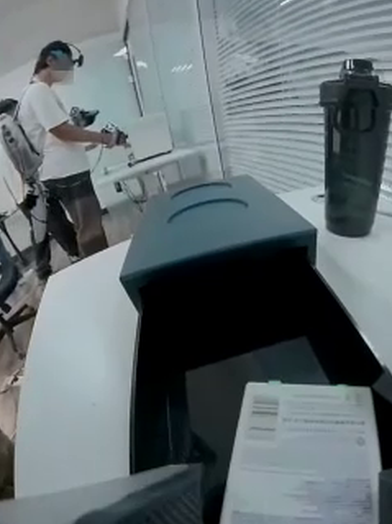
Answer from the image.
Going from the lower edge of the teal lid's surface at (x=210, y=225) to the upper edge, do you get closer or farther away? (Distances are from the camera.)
farther away
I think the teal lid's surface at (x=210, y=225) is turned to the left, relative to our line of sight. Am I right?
yep
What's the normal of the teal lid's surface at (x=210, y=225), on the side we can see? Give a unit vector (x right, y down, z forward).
x=-0.26, y=-0.85, z=-0.46
